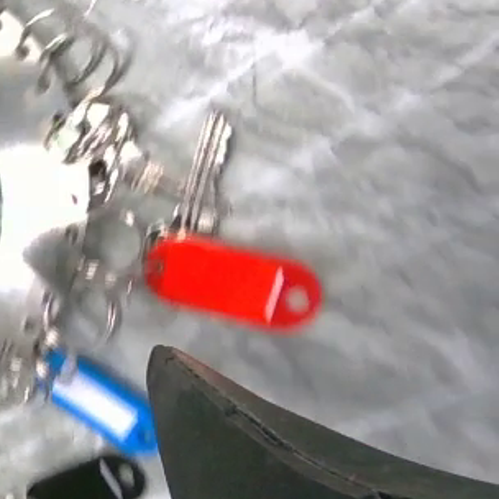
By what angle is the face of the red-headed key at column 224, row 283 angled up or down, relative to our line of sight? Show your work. Normal (right, down, forward): x=-0.08, y=0.16, z=-0.98
Result: Down by 12°
